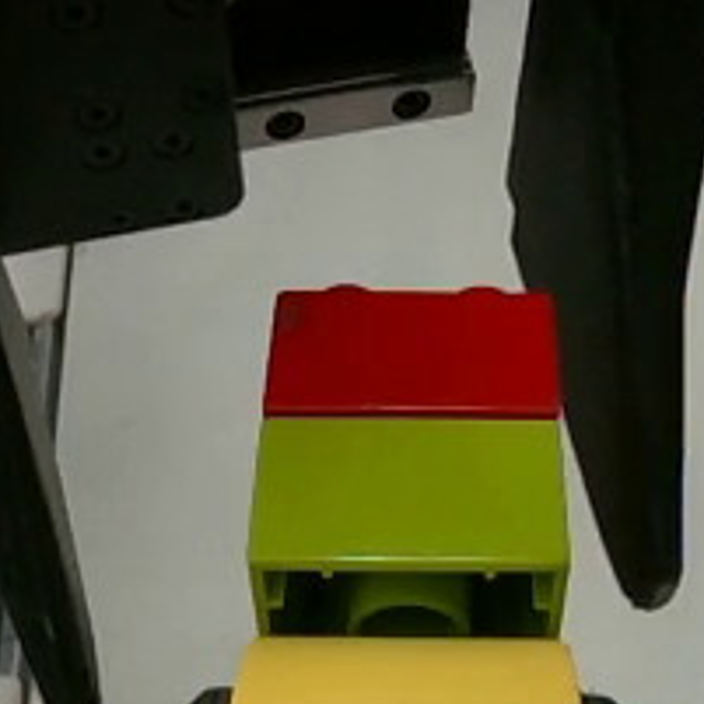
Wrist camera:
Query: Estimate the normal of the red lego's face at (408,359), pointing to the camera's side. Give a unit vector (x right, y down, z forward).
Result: x=-0.03, y=-0.71, z=-0.71
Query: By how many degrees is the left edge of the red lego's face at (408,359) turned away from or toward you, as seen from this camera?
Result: 0°
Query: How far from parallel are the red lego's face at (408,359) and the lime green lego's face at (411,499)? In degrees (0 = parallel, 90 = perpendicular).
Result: 3°
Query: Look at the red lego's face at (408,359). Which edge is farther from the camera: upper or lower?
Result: The upper edge
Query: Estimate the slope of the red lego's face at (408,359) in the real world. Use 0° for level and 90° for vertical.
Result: 19°
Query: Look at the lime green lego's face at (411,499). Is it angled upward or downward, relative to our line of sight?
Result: Upward
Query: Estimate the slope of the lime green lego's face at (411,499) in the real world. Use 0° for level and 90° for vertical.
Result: 18°
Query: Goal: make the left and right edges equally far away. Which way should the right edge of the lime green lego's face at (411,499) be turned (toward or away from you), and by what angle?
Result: 0°
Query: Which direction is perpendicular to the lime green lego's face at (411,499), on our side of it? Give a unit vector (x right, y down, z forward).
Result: x=-0.03, y=-0.67, z=-0.74
